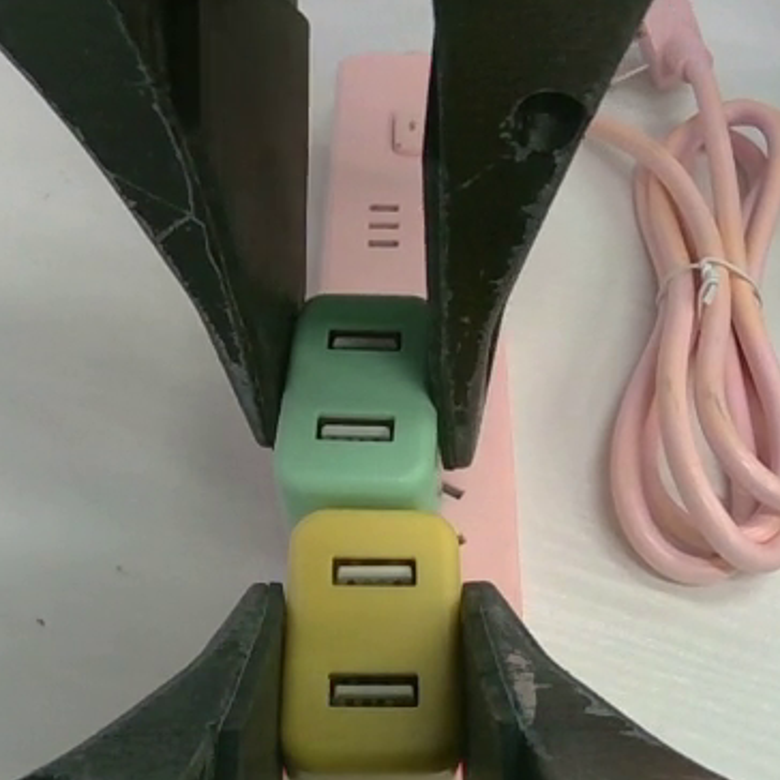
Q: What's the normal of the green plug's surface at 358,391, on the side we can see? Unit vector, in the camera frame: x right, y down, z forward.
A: [0.01, -0.53, -0.85]
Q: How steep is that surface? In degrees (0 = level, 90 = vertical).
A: 7°.
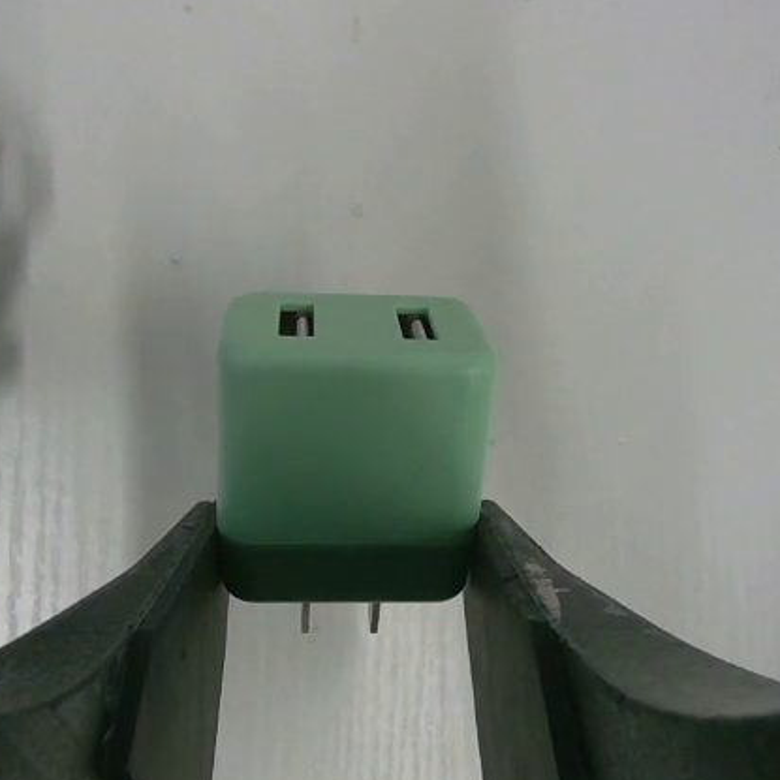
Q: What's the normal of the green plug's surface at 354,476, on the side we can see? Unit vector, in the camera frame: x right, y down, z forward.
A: [0.10, 0.41, -0.91]
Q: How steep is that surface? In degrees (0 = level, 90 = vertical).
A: 29°.
